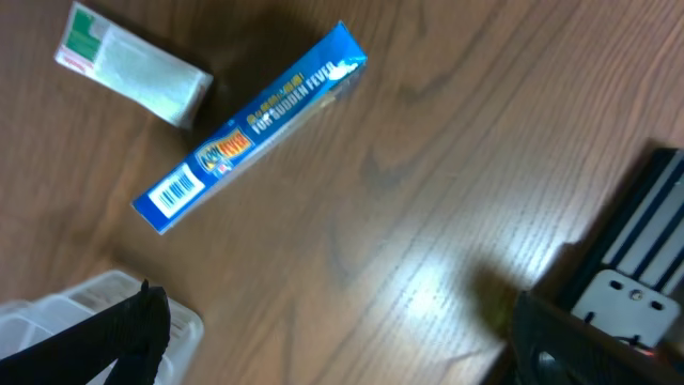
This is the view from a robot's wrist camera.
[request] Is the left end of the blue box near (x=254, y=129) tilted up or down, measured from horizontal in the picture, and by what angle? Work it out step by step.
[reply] Ends: left (x=145, y=219); right (x=358, y=44)
Result: 39 degrees down.
